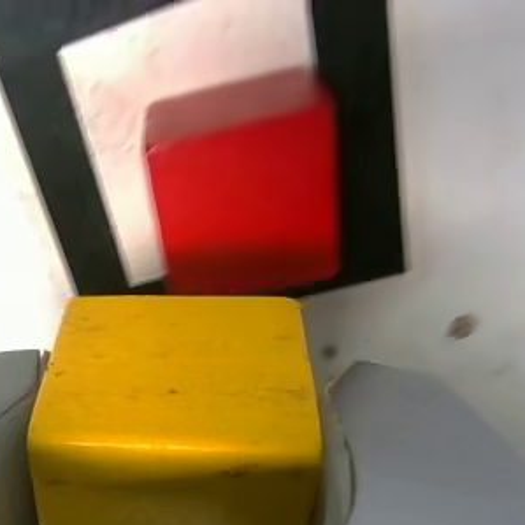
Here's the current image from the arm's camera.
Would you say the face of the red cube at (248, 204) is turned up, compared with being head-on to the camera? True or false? false
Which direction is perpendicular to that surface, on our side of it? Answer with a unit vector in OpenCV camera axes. (0.08, 0.42, -0.90)
